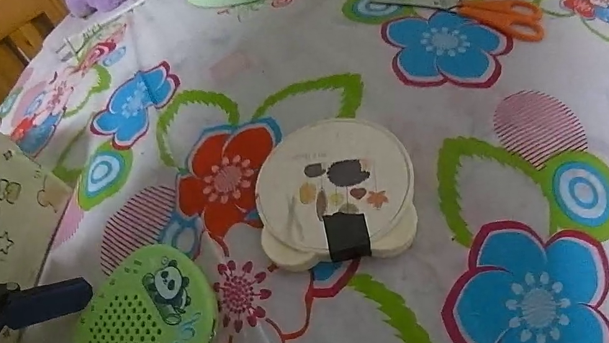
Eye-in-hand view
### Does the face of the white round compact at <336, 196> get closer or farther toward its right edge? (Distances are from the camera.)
closer

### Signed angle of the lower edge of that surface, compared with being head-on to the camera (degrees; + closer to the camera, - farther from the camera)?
31

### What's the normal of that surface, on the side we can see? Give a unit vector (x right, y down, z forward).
(-0.24, -0.56, -0.80)

